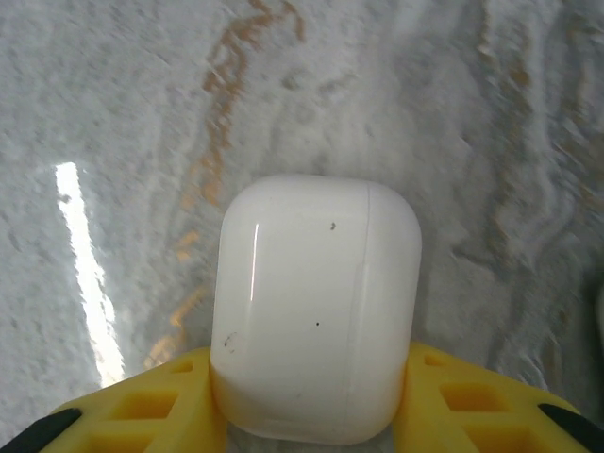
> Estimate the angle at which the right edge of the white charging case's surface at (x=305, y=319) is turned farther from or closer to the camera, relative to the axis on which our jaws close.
3 degrees closer to the camera
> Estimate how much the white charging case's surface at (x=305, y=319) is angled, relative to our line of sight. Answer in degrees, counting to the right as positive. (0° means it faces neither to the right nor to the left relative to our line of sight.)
-3
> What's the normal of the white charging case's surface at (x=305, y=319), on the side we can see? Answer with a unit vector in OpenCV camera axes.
[-0.06, 0.04, -1.00]
